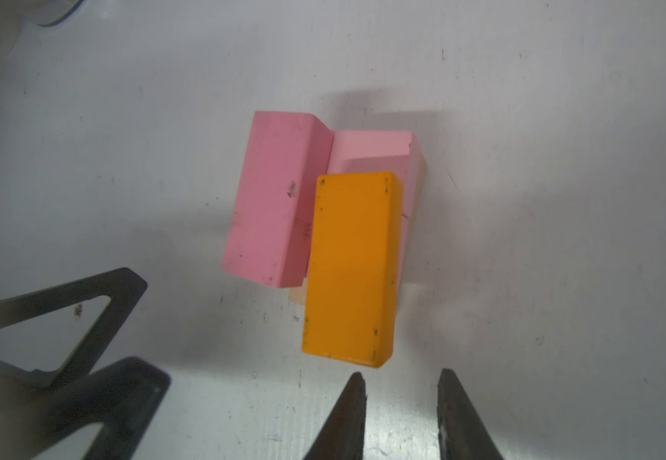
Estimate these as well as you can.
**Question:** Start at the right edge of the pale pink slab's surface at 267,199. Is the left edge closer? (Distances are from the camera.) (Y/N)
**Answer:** N

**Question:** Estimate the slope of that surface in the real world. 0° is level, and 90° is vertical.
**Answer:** 1°

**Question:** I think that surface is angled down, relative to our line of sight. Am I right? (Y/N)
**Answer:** N

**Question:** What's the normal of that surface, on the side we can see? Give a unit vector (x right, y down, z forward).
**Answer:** x=-0.45, y=-0.12, z=-0.88

